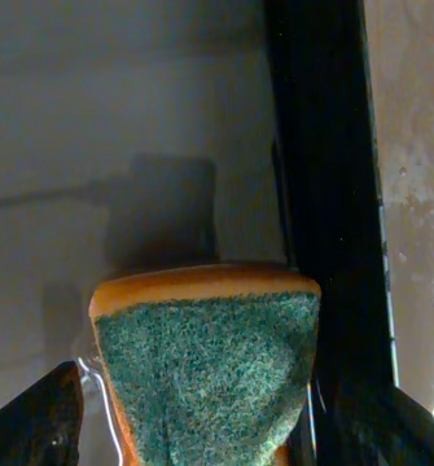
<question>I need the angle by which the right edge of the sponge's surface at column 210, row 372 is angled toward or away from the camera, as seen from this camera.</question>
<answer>away from the camera by 5°</answer>
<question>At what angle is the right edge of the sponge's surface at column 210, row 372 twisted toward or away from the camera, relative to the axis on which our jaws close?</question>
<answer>away from the camera by 5°</answer>
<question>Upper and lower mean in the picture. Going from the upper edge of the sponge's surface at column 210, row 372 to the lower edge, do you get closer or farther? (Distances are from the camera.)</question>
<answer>farther</answer>
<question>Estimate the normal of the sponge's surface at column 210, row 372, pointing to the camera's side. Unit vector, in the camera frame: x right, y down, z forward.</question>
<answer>(0.09, 0.12, -0.99)</answer>
